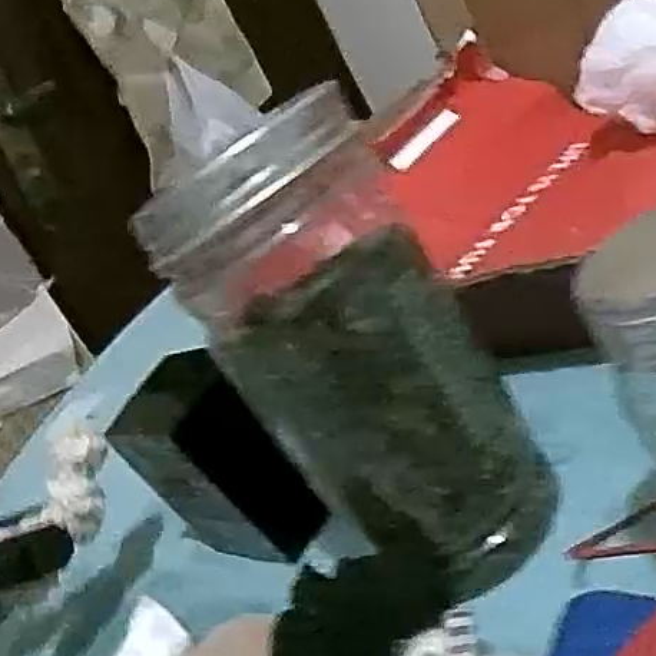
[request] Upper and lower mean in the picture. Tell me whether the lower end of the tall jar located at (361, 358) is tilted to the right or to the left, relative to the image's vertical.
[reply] right
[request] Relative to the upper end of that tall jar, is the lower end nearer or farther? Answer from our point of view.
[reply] farther
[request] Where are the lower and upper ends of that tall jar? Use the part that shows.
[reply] (521, 563) and (218, 147)
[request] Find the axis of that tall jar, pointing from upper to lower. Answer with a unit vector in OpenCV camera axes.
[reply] [0.58, 0.76, 0.29]
